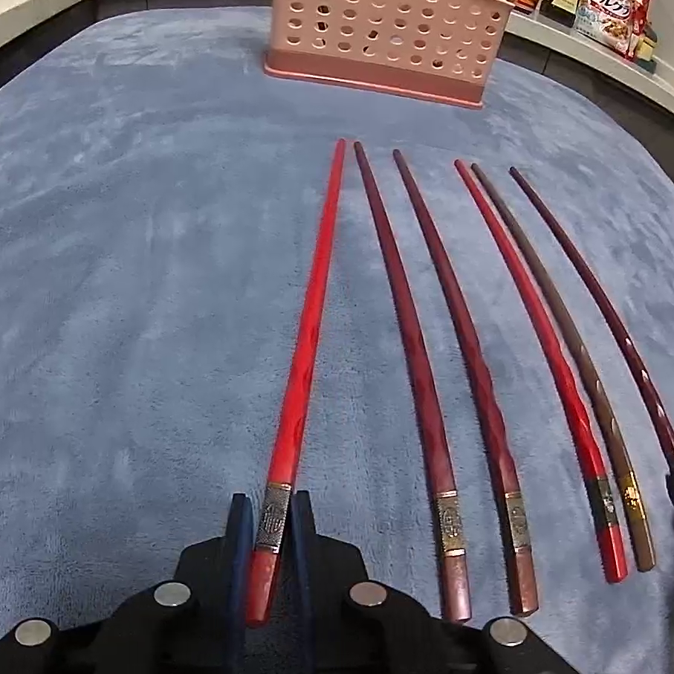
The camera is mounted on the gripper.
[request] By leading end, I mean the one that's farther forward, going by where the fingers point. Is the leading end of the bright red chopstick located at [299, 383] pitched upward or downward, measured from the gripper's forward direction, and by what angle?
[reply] Upward by 43°
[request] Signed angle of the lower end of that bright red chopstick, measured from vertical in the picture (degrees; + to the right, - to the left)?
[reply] -10
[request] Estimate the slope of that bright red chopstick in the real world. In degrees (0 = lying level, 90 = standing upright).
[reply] 0°
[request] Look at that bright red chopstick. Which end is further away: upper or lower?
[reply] The upper end
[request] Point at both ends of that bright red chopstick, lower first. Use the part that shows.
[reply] [251, 626] and [341, 139]
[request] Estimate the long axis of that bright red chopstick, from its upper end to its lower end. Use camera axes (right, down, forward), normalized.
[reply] (-0.10, 0.77, -0.63)
